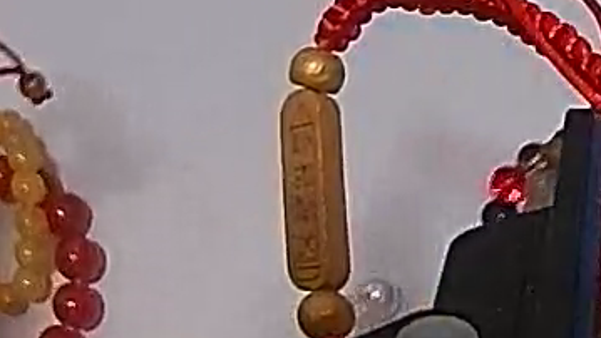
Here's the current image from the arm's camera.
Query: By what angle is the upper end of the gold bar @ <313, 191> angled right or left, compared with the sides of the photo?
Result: 3° left
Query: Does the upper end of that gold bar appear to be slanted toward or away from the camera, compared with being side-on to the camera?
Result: away from the camera
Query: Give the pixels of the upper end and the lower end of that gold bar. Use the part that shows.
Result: <310, 89> and <319, 293>
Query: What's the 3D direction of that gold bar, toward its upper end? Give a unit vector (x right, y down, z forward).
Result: x=-0.02, y=-0.98, z=0.19
